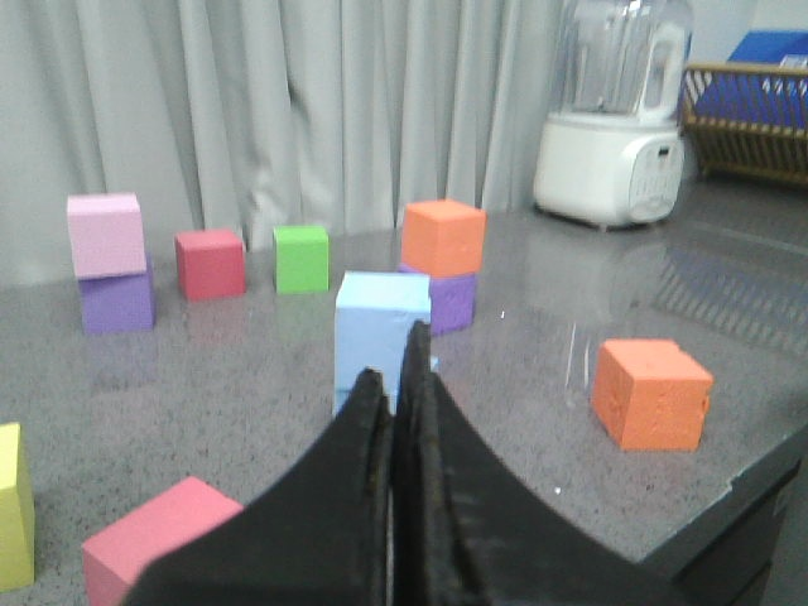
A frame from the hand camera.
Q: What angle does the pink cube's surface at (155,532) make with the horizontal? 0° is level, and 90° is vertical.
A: 1 degree
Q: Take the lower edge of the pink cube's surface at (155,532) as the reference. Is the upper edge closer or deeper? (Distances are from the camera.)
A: deeper
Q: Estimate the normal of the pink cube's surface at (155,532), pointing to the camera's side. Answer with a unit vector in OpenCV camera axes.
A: [0.05, -0.92, -0.40]
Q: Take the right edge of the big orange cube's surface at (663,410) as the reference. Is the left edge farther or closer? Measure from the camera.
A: closer
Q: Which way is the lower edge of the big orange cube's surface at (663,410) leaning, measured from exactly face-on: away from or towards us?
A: away
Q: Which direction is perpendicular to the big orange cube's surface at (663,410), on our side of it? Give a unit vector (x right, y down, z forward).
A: [0.07, 0.37, -0.93]
